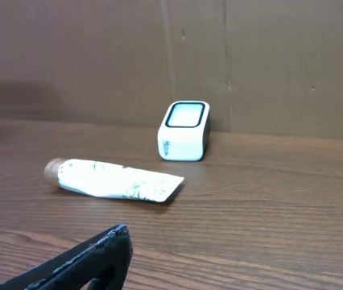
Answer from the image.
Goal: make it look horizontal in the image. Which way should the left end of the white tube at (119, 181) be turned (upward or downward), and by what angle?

Turn it 9 degrees down

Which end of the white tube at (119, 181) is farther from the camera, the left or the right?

Left

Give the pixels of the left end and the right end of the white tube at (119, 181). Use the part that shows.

(44, 170) and (180, 191)

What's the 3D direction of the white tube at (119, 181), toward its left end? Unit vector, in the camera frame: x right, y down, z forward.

(-0.91, -0.13, 0.39)

